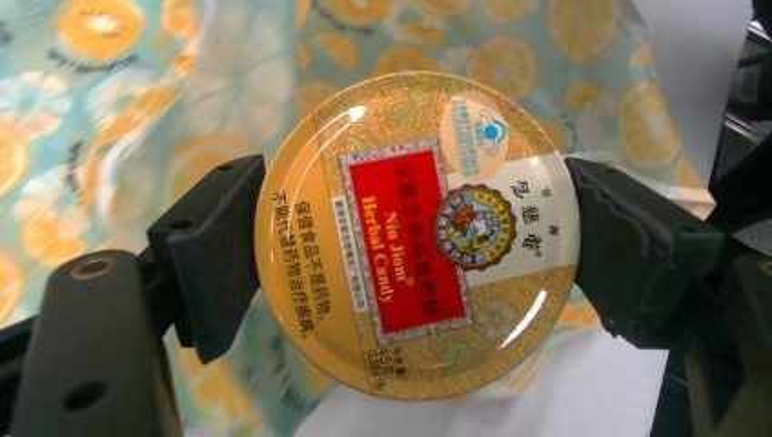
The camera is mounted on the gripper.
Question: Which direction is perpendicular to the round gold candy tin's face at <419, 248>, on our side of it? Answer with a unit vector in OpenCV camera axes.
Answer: (0.08, -0.01, -1.00)

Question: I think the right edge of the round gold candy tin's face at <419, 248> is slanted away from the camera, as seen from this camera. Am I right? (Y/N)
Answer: Y

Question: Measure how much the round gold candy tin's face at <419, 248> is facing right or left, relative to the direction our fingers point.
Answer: 5 degrees right

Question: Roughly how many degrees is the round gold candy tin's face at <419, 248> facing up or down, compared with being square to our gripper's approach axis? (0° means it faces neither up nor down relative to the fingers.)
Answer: 18 degrees up

